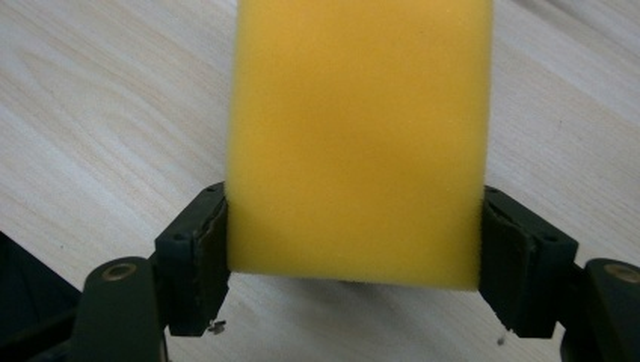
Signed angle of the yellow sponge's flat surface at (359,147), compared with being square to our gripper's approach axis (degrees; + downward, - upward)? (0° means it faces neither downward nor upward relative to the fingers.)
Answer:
-16
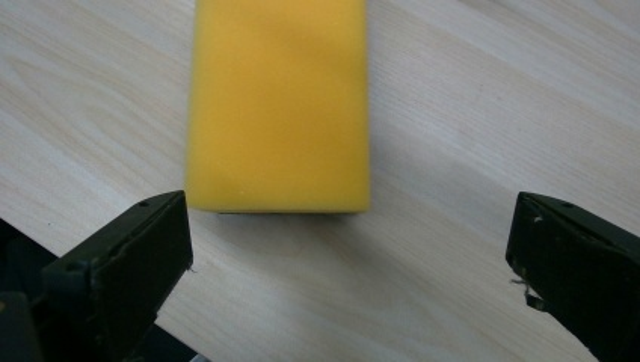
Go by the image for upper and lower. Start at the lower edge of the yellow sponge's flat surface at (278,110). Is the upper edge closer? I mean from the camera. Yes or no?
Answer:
No
